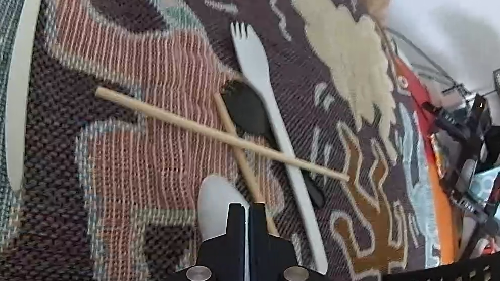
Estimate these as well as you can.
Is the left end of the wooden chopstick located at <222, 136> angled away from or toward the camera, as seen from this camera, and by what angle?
toward the camera by 40 deg
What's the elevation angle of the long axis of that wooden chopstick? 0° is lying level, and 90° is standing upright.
1 deg
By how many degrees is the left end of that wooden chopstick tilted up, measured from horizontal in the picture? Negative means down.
19
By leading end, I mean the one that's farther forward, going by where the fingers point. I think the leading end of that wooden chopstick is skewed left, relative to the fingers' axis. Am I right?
no
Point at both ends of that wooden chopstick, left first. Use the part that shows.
<95, 91> and <349, 180>
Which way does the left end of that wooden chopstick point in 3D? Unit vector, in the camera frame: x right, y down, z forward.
(-0.75, -0.27, -0.61)
